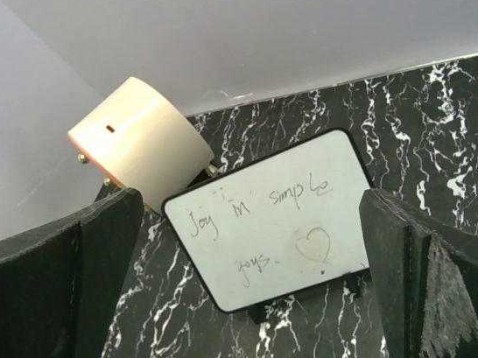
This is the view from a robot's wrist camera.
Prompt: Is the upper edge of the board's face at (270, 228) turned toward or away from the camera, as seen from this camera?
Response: Toward the camera.

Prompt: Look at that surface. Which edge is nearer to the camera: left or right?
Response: The right edge.

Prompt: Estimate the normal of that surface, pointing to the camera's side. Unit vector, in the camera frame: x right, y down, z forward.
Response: x=-0.24, y=0.34, z=-0.91

